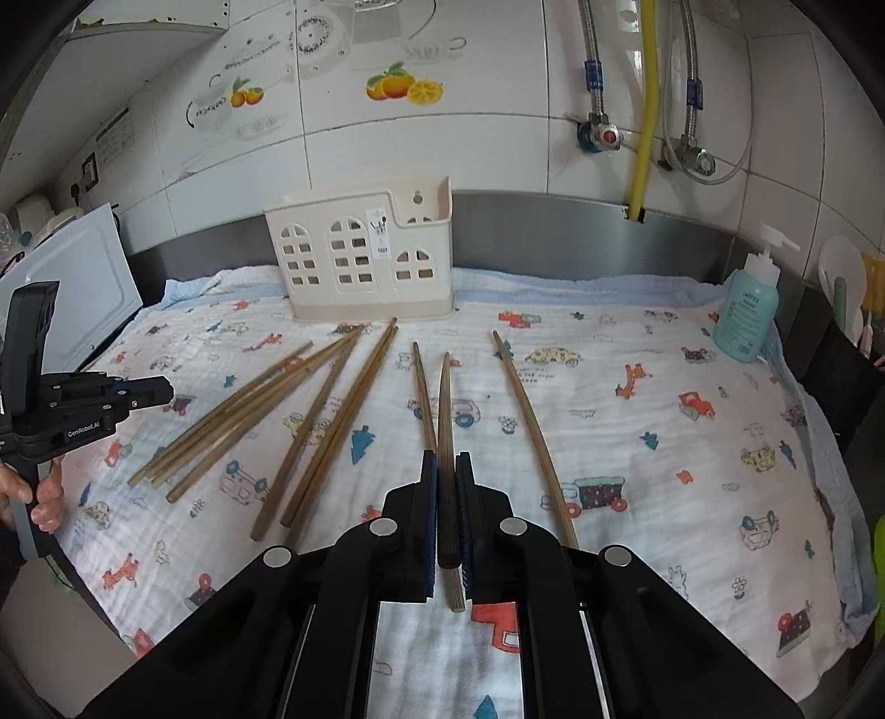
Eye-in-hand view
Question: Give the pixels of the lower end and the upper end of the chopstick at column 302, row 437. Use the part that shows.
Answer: column 256, row 541 and column 355, row 335

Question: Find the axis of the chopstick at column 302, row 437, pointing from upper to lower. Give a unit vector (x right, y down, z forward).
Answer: [-0.13, 0.62, -0.78]

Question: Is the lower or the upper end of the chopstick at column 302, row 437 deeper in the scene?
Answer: Upper.

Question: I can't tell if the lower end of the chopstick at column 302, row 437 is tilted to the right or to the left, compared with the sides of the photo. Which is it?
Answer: Left.

